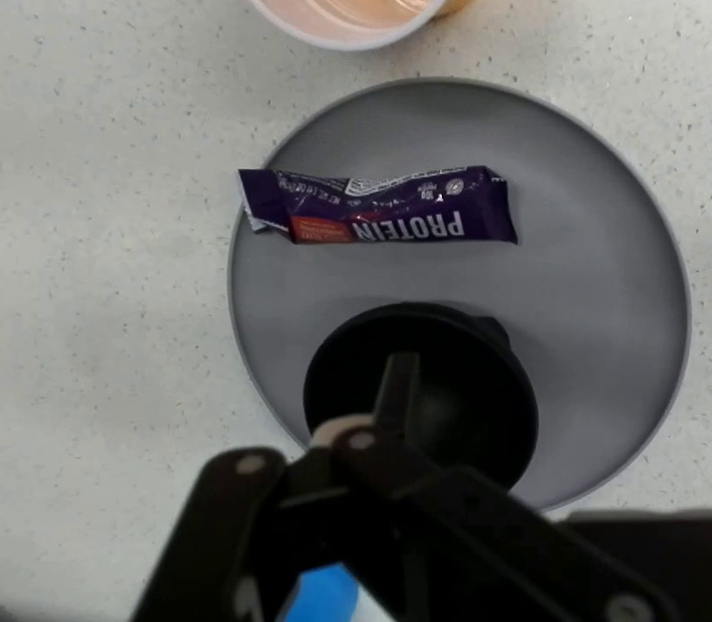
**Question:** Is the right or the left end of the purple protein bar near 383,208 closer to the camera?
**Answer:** The right end

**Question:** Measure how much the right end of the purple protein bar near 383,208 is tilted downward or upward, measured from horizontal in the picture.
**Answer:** Upward by 1°

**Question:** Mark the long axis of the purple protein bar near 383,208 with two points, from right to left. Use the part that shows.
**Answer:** 518,205 and 241,211

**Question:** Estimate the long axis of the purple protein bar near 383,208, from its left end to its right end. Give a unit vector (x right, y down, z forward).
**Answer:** [0.93, 0.01, -0.37]

